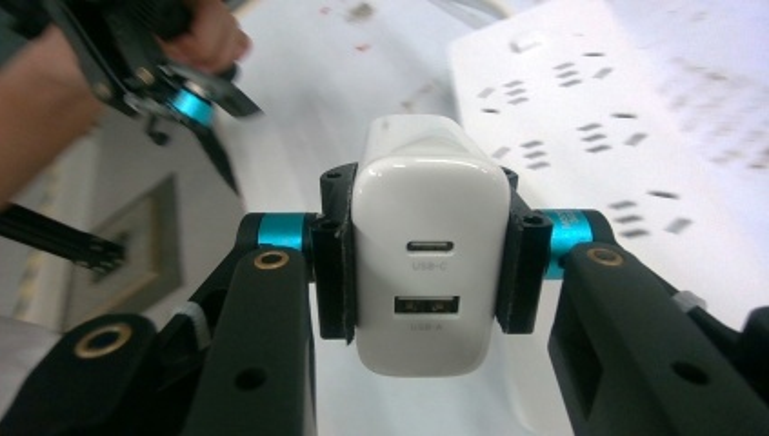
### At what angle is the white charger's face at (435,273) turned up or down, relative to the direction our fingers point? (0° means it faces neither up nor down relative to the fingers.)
down by 5°

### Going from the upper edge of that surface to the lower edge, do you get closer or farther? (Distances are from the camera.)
farther

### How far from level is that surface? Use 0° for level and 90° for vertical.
58°

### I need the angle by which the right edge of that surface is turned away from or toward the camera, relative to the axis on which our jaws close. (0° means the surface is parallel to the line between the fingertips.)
away from the camera by 1°

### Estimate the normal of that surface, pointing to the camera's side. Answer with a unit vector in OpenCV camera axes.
[0.02, 0.39, -0.92]

